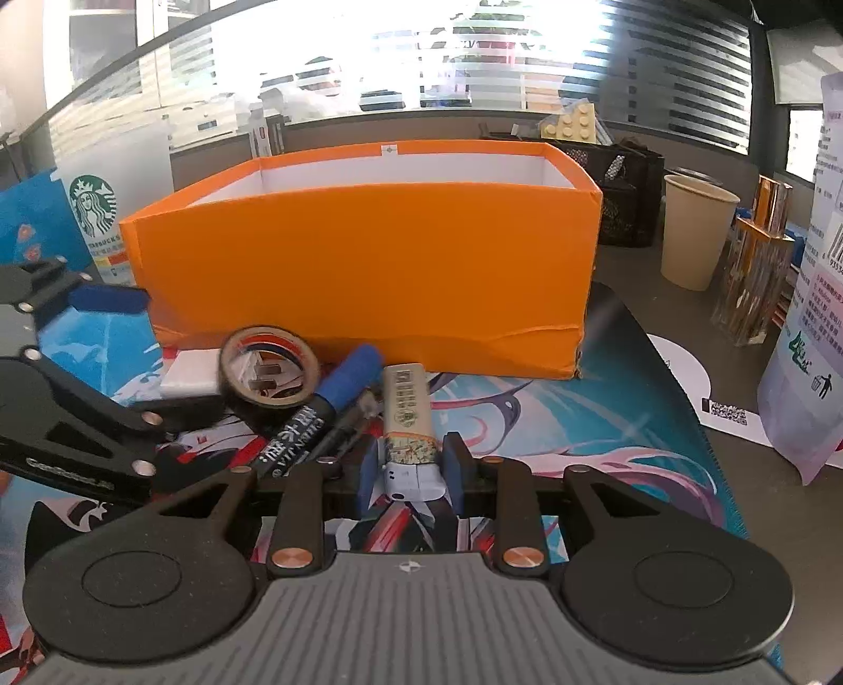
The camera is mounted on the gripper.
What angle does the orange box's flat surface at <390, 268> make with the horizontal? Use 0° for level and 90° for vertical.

89°.

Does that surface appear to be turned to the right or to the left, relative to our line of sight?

Left.

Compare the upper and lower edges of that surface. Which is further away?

Lower.

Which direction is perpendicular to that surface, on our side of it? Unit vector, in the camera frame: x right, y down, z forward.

x=-0.15, y=0.55, z=-0.82

